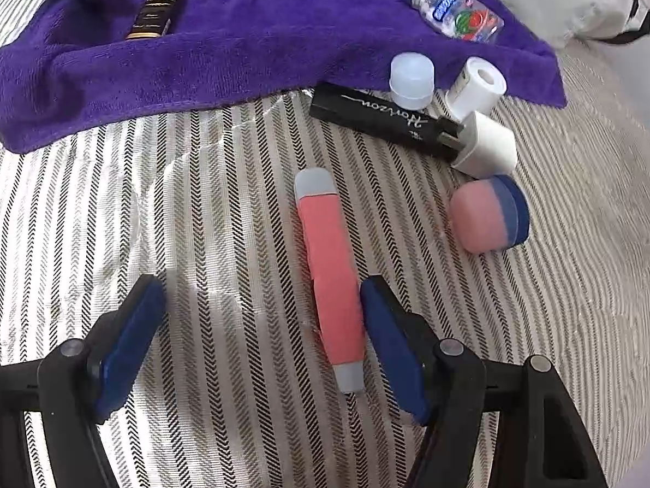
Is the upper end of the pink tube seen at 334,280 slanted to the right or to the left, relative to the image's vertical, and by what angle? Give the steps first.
Ends: upper 311,168; lower 352,392
Result: 10 degrees left
